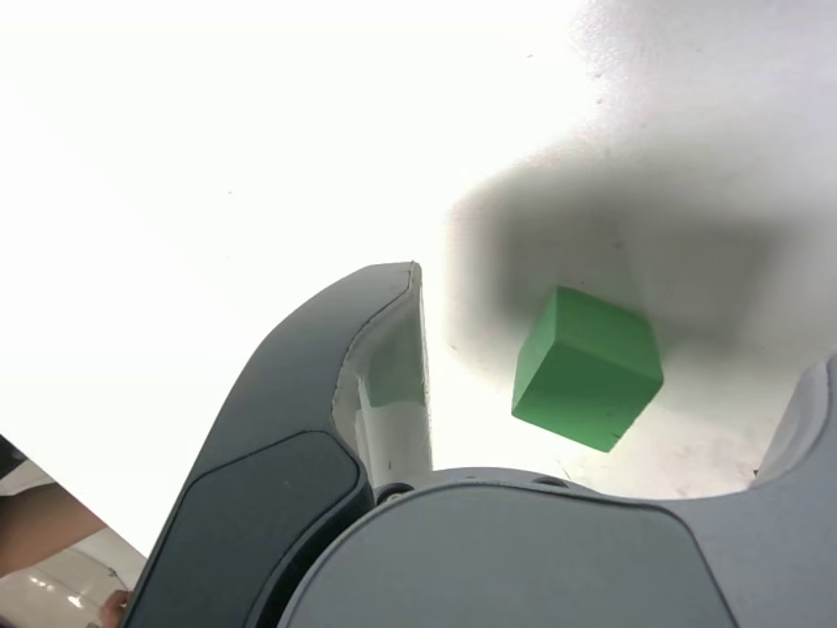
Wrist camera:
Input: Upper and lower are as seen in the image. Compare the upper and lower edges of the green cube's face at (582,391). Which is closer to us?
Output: the upper edge
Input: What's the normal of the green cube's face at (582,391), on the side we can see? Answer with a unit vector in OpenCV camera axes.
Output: [-0.24, 0.52, -0.82]
